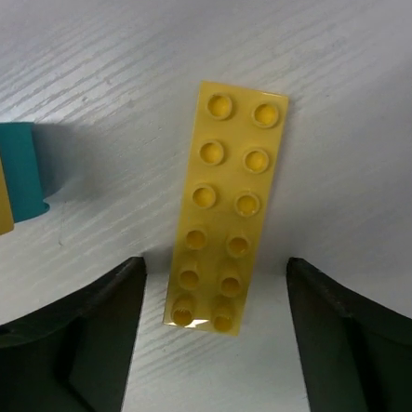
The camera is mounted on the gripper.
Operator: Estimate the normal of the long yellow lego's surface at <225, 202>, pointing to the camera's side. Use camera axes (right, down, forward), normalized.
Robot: (-0.04, 0.24, -0.97)
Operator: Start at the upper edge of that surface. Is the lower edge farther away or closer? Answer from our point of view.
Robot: Farther away
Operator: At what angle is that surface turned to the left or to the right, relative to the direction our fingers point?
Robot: 0°
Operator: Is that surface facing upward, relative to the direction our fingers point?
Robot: Yes
